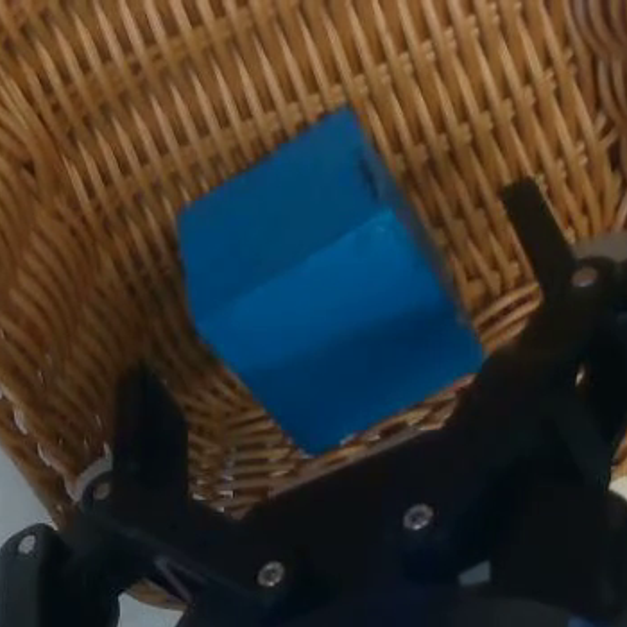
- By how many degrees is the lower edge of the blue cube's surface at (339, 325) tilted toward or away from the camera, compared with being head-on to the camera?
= away by 37°
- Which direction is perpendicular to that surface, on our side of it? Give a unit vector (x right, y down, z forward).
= (0.11, 0.58, -0.81)
